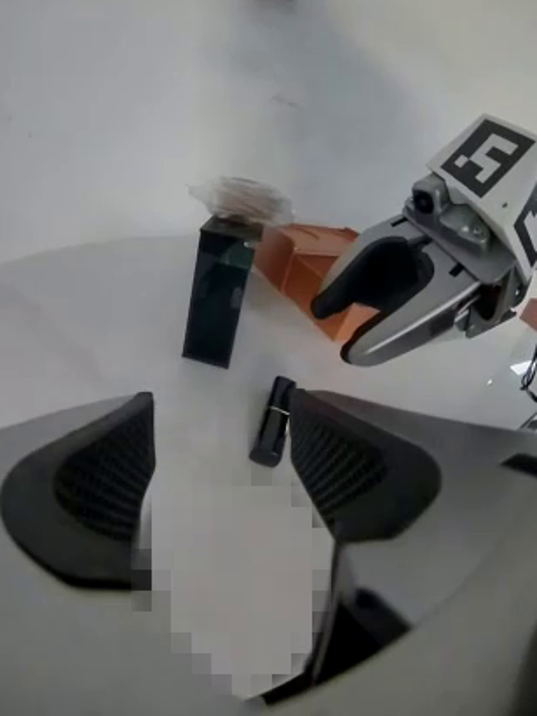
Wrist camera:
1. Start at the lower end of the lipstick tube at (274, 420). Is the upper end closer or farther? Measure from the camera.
farther
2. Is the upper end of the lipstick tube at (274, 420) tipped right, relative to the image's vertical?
yes
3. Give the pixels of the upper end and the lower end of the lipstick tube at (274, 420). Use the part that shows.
(284, 377) and (263, 465)
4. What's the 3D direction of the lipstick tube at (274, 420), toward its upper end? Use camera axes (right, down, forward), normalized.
(0.19, -0.65, 0.74)
